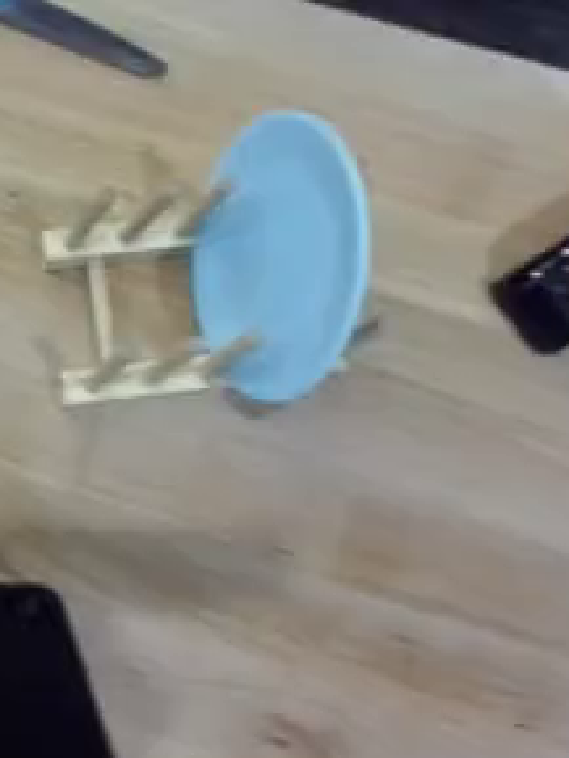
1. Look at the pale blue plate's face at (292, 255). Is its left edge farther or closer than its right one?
Farther.
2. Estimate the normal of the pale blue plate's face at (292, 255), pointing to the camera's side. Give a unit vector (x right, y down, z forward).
(-0.85, 0.02, -0.52)
